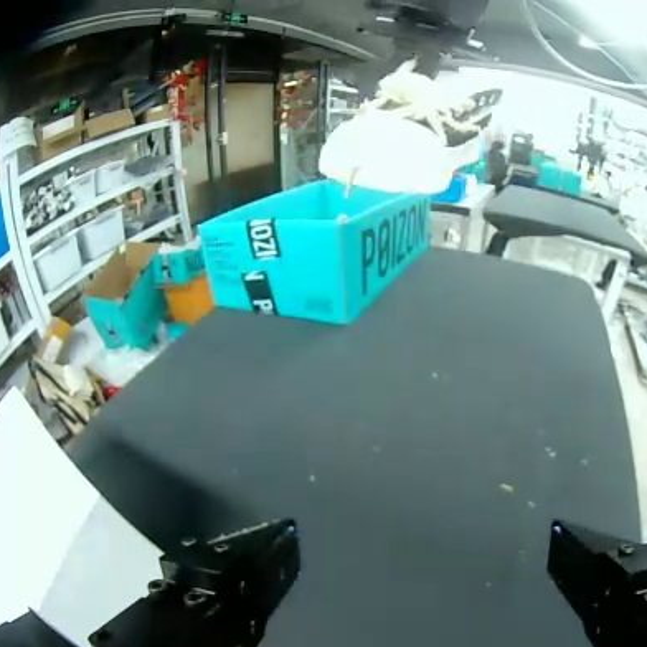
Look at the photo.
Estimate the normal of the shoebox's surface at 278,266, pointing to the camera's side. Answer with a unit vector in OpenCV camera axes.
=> x=-0.48, y=0.49, z=-0.73
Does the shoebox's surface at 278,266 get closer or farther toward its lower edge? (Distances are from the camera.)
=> farther
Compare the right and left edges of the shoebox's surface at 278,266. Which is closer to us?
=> right
